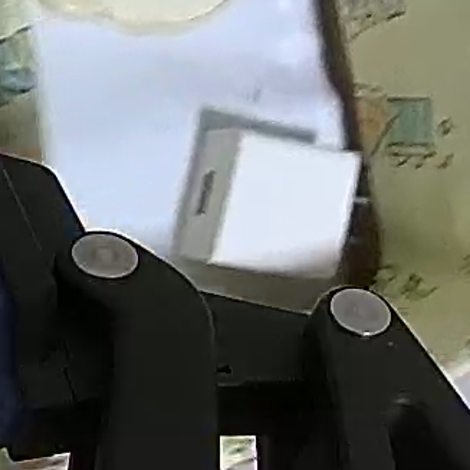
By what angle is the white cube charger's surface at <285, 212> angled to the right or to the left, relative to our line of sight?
31° right

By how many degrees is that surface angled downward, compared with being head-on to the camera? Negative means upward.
4

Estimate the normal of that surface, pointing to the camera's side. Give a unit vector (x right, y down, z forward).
[0.47, 0.08, -0.88]

